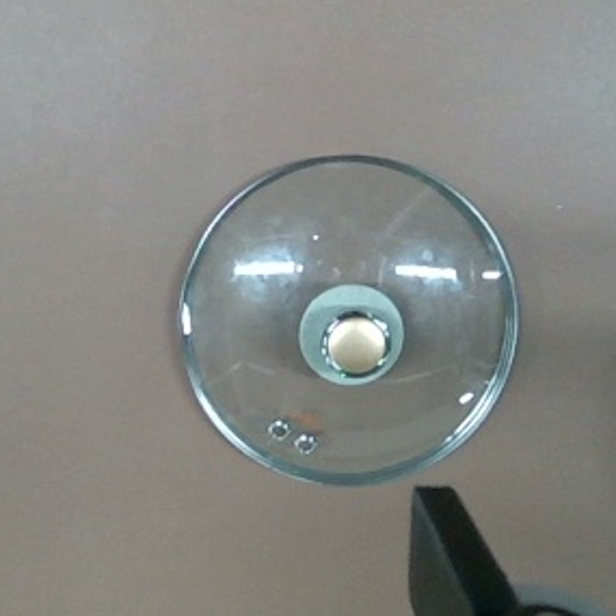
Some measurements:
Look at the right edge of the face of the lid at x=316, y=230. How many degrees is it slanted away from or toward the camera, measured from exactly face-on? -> away by 4°
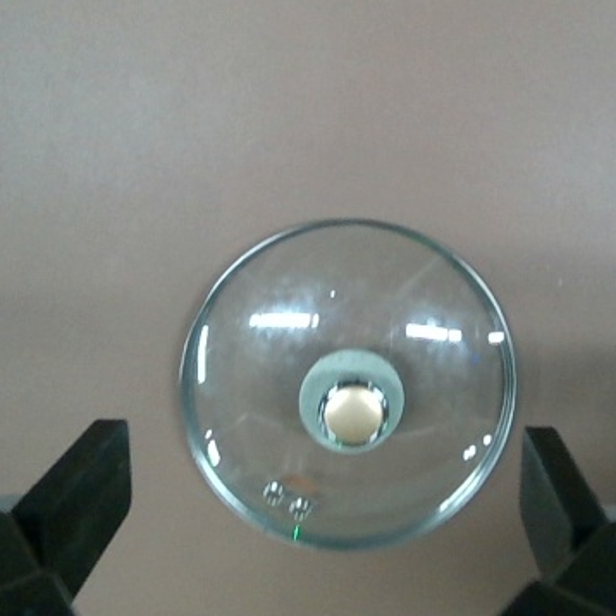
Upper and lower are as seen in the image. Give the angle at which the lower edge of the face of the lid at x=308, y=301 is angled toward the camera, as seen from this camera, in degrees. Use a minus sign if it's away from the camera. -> -9
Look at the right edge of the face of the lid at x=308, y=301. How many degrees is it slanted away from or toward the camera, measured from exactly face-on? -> toward by 1°
